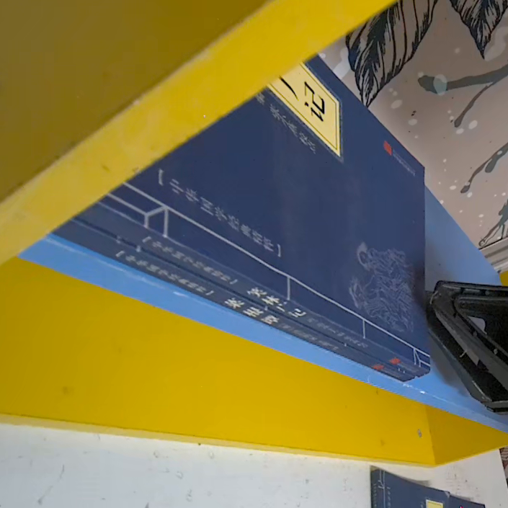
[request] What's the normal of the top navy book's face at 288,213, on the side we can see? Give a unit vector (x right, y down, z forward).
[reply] (0.70, -0.33, -0.63)
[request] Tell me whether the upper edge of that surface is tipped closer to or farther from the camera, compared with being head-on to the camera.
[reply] farther from the camera
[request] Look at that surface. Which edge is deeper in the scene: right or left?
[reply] the right edge
